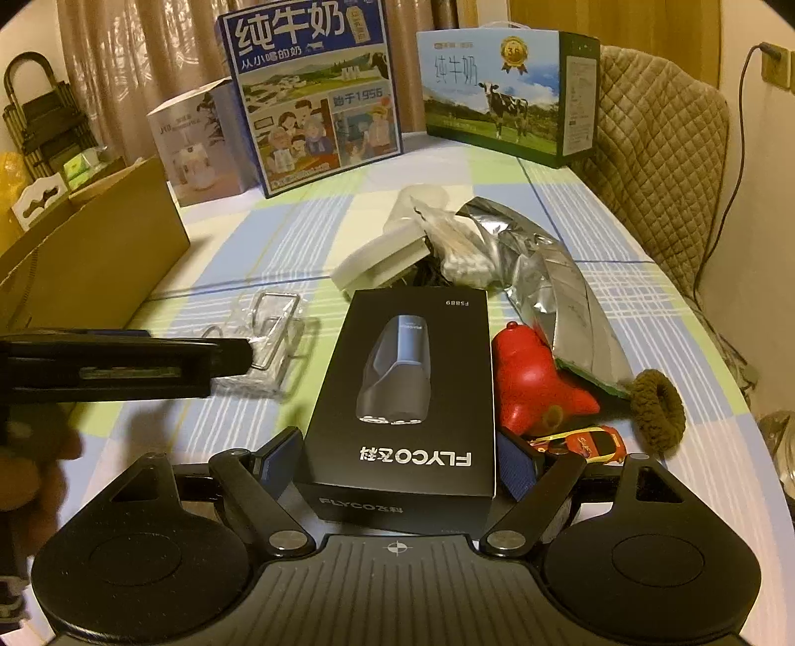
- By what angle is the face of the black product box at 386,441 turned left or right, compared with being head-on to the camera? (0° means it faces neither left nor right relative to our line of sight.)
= 8° left
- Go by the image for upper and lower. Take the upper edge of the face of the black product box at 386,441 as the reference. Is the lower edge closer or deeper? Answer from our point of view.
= closer
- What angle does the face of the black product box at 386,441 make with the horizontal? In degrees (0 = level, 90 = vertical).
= 3°
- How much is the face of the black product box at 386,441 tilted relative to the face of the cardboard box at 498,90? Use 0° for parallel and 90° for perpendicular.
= 88°
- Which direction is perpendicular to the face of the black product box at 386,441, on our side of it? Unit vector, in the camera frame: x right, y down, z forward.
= (-0.09, -0.75, -0.65)
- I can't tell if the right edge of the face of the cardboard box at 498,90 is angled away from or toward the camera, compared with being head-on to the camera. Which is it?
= toward
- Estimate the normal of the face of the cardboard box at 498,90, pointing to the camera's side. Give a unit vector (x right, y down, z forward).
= (-0.78, 0.48, -0.39)
